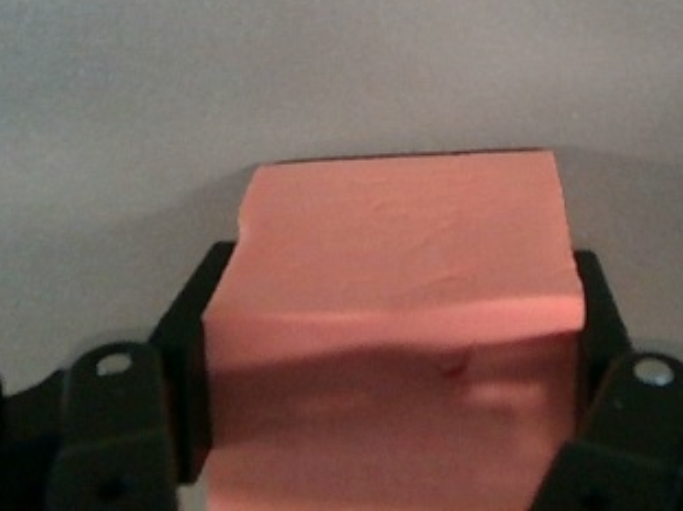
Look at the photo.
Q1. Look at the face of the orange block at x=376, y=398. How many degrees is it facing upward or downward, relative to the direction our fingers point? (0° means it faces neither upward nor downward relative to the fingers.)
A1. 4° down.

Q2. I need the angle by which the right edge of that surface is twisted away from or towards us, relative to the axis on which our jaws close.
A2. 1° away.

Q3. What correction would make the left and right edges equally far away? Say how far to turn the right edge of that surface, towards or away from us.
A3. Turn it 4° away from us.

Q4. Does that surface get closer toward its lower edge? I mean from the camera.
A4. No.

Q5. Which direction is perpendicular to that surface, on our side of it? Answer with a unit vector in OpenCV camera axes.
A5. [-0.10, 0.43, -0.90]

